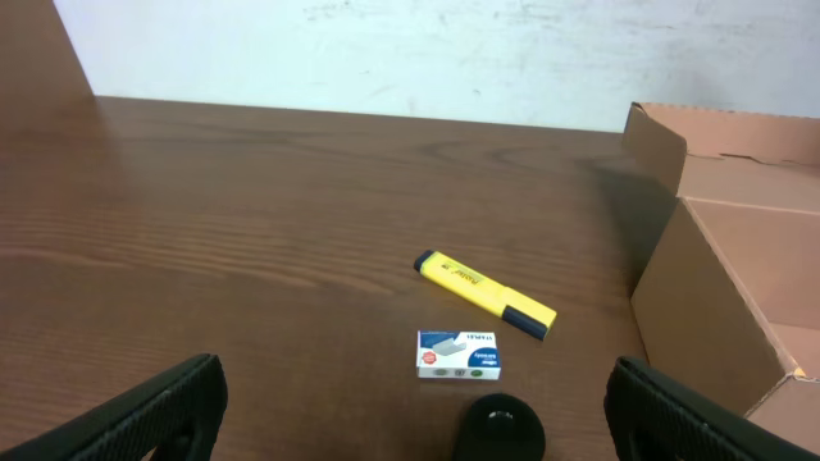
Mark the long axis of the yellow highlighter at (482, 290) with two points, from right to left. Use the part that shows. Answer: (551, 326) and (418, 256)
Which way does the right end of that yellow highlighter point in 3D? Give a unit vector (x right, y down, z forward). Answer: x=0.79, y=0.39, z=-0.48
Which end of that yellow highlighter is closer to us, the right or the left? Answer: Right.
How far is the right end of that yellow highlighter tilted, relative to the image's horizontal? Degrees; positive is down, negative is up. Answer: 28
